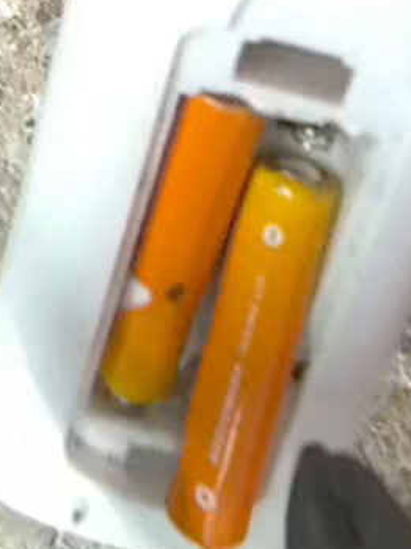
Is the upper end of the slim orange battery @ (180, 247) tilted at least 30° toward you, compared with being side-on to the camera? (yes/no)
yes
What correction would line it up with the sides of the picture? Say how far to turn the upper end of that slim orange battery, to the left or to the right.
turn it left by 18°
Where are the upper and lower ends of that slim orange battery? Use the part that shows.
(229, 99) and (128, 404)
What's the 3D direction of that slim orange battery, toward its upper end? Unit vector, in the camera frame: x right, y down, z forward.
(0.29, -0.71, -0.64)
